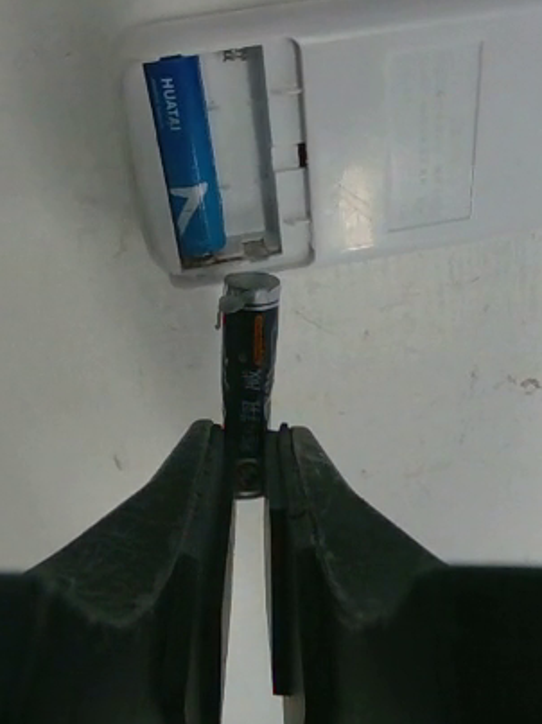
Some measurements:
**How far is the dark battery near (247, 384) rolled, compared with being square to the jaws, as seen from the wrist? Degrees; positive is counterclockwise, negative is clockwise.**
-2

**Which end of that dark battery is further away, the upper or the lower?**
lower

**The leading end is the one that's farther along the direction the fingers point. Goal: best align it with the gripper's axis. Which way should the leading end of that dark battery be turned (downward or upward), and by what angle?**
turn it down by 63 deg

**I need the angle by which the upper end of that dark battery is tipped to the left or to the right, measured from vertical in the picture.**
right by 1 deg

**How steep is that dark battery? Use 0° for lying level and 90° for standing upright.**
13 deg

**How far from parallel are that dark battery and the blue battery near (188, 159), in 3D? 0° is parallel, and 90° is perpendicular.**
19 deg

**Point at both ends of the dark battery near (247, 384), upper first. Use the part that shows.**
(249, 273) and (244, 496)

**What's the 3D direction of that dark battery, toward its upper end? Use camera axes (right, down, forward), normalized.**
(0.04, -0.90, -0.43)

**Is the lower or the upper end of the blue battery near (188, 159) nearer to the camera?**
upper

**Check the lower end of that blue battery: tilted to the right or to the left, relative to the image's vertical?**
right

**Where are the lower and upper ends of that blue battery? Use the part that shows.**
(204, 257) and (171, 56)

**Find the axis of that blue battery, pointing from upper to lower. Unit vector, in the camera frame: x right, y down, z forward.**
(0.08, 0.73, 0.68)

